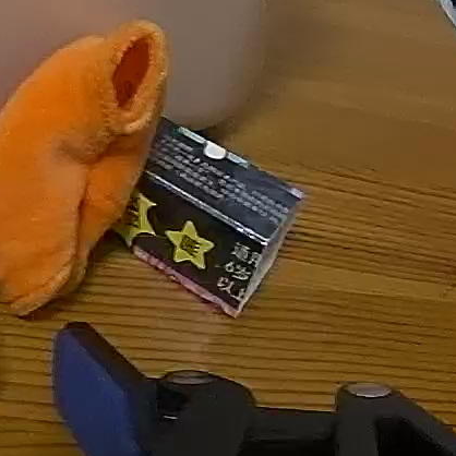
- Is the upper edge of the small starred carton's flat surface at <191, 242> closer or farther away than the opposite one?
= Closer
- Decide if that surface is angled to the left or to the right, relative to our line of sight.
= Left
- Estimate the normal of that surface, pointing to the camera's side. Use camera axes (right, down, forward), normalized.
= [-0.39, 0.39, -0.83]
